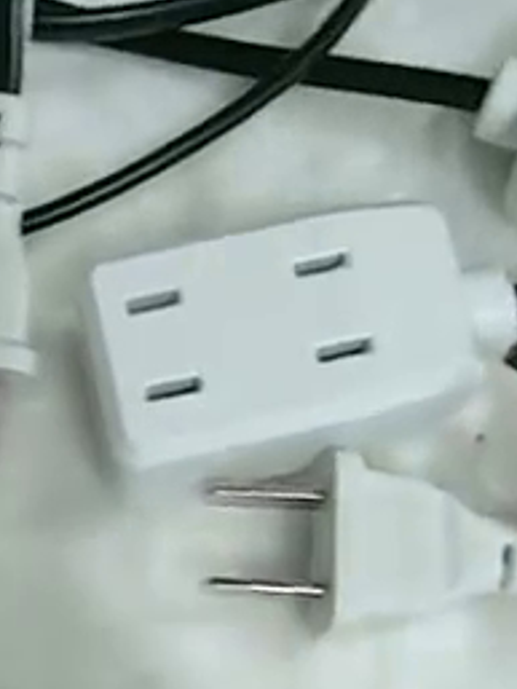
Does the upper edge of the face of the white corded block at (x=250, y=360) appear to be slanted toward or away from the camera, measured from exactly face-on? away from the camera
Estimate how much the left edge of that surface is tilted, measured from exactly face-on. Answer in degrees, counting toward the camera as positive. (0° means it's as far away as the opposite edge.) 7
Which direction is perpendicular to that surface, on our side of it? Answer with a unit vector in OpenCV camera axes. x=0.12, y=-0.26, z=-0.96
